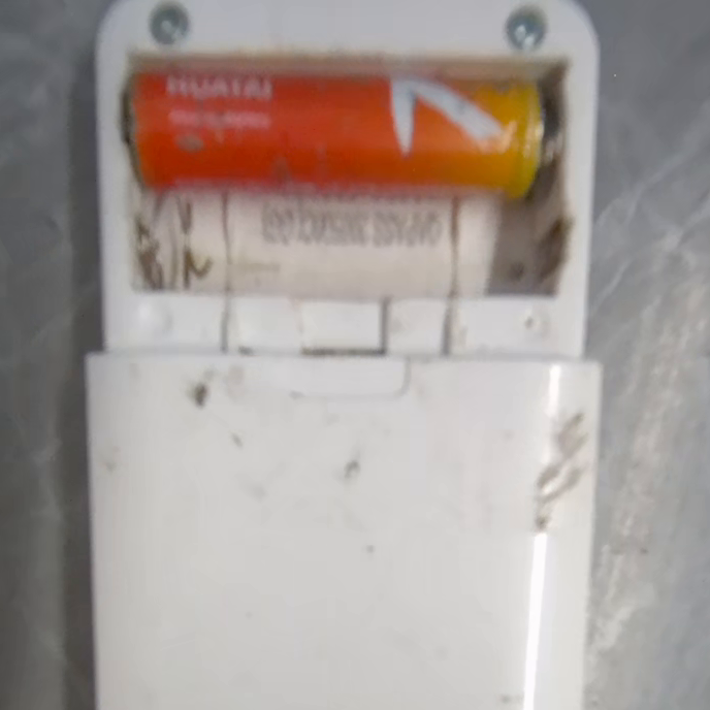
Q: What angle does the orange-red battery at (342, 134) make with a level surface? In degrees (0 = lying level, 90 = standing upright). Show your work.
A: Ends: left (127, 128); right (556, 139)
Axis, right to left (right, down, forward): [-0.99, 0.00, -0.12]
Up: [0.07, -0.15, -0.99]
Result: 3 deg
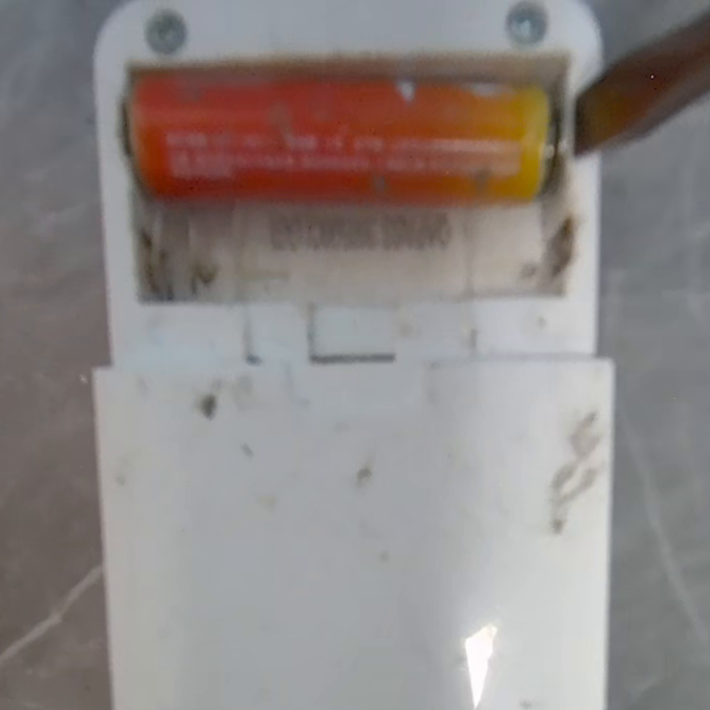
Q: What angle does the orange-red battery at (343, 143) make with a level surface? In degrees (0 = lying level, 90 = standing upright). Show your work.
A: Ends: right (554, 148); left (127, 137)
Axis, left to right (right, down, forward): [1.00, 0.02, -0.04]
Up: [-0.38, -0.14, -0.91]
Result: 20 deg
